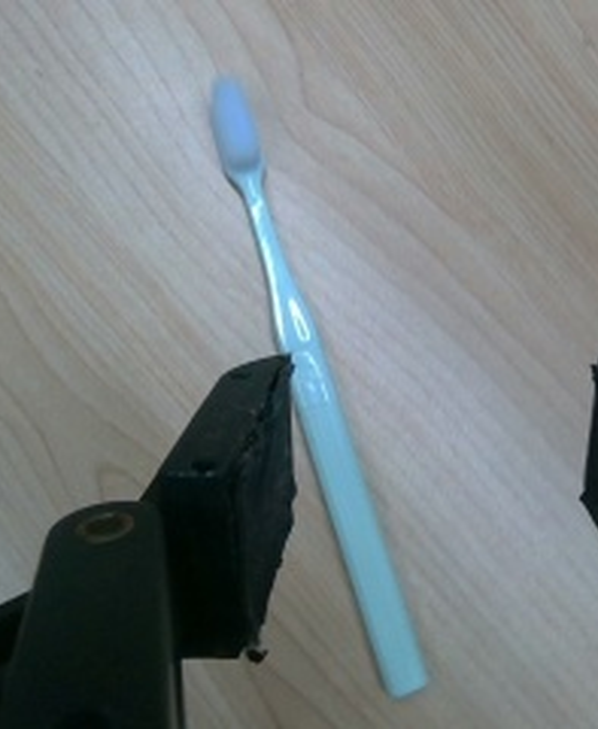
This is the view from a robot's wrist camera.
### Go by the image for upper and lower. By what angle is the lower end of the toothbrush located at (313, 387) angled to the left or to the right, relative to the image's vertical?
Right by 17°

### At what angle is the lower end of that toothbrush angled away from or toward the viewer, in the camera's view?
Toward by 8°

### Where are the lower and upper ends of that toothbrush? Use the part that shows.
(408, 694) and (219, 80)

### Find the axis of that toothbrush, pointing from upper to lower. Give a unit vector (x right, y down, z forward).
(0.29, 0.95, -0.15)

